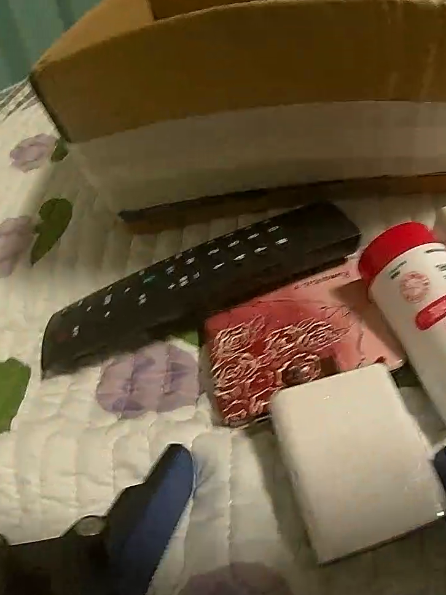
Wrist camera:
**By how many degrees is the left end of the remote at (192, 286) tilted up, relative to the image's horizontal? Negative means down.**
-23

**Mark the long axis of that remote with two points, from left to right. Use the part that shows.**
(35, 360) and (356, 226)

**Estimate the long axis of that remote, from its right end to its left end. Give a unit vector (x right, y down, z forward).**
x=-0.93, y=0.36, z=0.04

